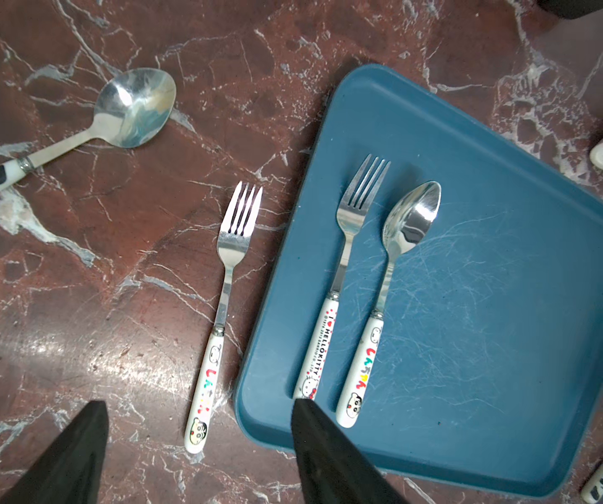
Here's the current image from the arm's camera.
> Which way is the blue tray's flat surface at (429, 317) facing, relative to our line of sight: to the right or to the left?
Right
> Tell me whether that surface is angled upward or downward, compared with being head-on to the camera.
Down
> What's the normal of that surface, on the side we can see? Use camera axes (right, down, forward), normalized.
(0.52, 0.11, -0.85)
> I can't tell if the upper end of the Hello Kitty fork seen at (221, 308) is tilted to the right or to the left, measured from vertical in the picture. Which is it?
Right
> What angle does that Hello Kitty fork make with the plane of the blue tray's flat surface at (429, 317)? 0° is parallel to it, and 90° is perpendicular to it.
5 degrees
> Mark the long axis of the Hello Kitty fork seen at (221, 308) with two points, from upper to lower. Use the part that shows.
(245, 183) and (194, 454)
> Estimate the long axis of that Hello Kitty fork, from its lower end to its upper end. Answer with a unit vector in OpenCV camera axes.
(0.18, -0.98, 0.09)
